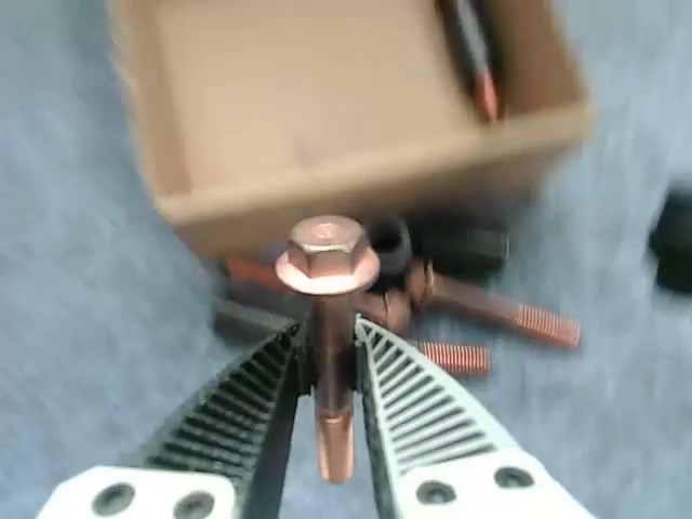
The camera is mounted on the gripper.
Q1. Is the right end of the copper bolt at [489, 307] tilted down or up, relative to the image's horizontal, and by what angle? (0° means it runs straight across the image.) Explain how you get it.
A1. Ends: right [580, 337]; left [407, 279]
Result: 18° down.

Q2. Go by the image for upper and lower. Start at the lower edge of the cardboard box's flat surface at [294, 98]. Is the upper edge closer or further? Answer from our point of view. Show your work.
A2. Normal (right, down, forward): x=0.05, y=-0.24, z=-0.97
Result: Further.

